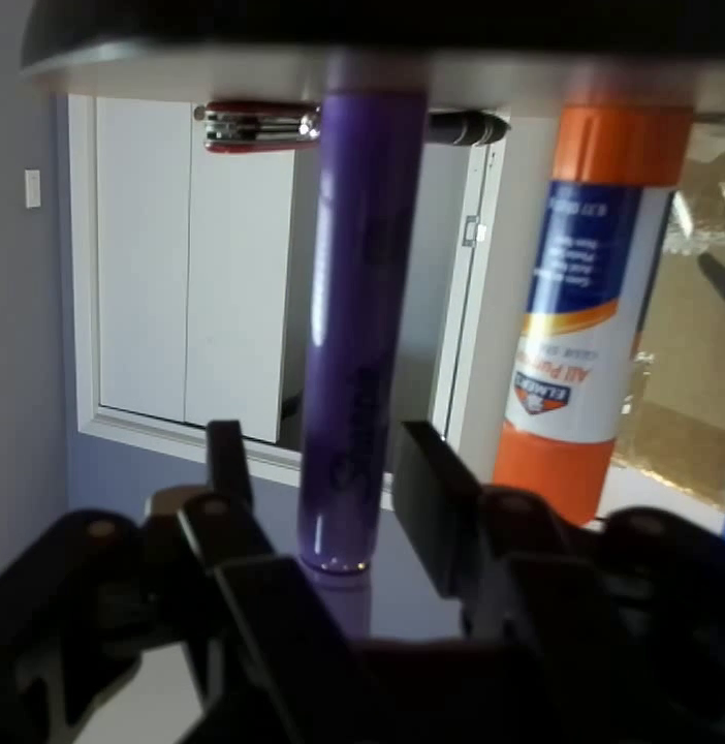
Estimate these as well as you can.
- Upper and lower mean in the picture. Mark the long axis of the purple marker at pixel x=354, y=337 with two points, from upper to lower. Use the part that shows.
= x=374, y=92 and x=334, y=572
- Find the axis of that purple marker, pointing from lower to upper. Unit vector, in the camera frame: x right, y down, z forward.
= x=0.08, y=-0.91, z=-0.40
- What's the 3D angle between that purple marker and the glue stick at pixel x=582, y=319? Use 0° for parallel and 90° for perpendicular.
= 5 degrees
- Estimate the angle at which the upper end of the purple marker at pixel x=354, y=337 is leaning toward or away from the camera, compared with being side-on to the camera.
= Toward the camera by 23 degrees
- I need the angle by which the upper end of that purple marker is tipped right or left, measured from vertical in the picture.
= Right by 5 degrees
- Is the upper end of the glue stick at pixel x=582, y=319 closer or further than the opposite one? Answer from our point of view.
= Closer
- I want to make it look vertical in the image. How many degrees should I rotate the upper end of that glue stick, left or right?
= Turn it left by 12 degrees
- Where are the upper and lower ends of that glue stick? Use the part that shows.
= x=628, y=107 and x=540, y=514
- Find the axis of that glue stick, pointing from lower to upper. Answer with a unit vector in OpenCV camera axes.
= x=0.11, y=-0.94, z=-0.32
